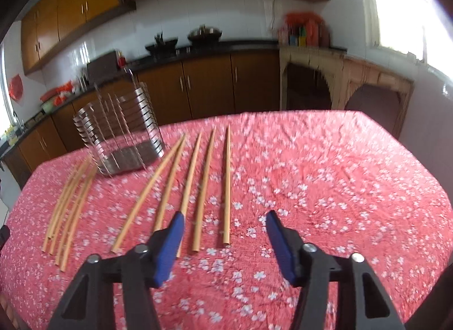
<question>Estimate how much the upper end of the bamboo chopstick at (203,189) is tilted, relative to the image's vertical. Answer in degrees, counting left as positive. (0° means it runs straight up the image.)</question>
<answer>-9</answer>
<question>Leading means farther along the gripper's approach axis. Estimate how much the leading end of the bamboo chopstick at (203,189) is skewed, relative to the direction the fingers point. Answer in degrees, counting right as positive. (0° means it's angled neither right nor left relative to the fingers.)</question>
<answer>1</answer>
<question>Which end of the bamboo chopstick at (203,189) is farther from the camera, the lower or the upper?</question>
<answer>the upper end</answer>
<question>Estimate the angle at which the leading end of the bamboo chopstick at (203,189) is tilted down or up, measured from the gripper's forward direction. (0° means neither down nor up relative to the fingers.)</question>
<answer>up by 26°</answer>
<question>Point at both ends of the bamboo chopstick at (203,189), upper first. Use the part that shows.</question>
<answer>(214,128) and (194,251)</answer>
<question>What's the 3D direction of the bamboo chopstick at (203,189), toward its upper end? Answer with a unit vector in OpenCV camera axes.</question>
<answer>(0.02, -0.62, 0.79)</answer>
